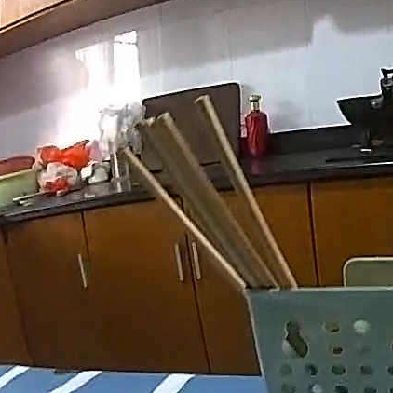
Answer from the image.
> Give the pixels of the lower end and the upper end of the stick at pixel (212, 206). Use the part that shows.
(271, 293) and (156, 117)
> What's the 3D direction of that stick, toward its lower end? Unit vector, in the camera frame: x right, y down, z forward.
x=0.55, y=0.80, z=0.23
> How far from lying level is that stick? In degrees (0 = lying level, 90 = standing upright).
62°
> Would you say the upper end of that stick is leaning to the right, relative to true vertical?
no
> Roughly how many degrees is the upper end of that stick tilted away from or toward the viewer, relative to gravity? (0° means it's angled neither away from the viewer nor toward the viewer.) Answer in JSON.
{"direction": "toward", "degrees": 11}
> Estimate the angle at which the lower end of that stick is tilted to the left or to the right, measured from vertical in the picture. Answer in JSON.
{"direction": "right", "degrees": 33}
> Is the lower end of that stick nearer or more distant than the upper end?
more distant
